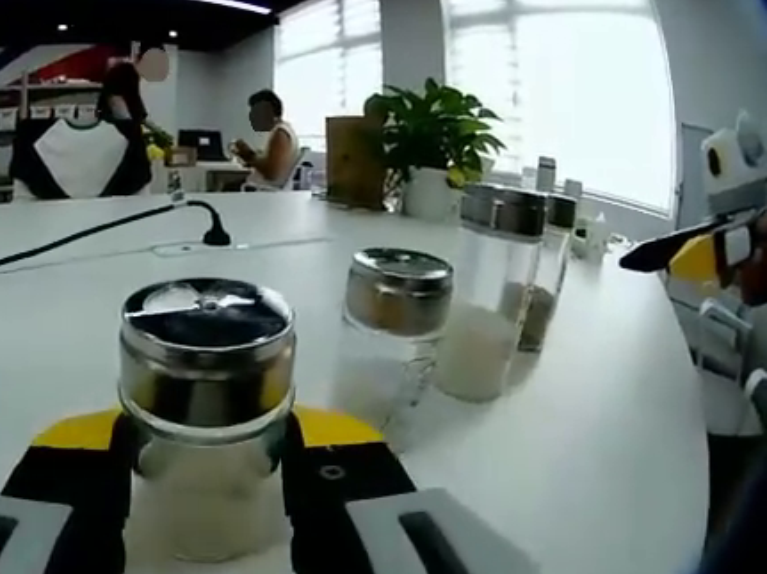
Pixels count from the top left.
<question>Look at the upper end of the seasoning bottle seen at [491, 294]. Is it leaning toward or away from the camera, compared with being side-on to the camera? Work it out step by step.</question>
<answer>Ends: upper [506, 186]; lower [460, 398]
Axis, lower to upper (right, down, forward): x=0.14, y=-0.95, z=-0.29
Result: toward the camera</answer>
